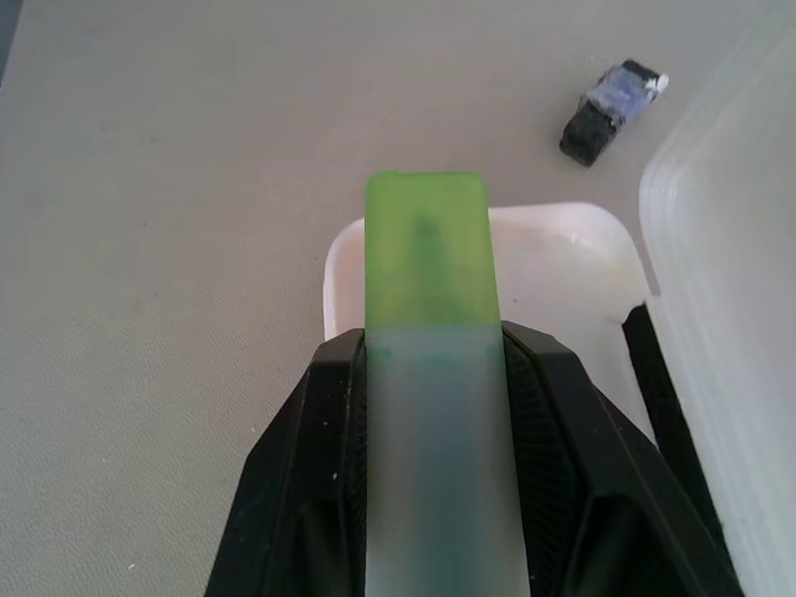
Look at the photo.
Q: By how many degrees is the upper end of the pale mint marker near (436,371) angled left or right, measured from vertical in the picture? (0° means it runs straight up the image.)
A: Left by 1 degree.
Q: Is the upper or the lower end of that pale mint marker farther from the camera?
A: Upper.
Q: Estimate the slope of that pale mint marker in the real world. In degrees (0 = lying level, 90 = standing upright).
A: 3 degrees.
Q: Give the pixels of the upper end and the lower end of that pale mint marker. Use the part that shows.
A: (431,170) and (442,596)
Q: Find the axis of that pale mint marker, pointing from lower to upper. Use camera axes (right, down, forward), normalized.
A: x=0.01, y=-0.92, z=0.38
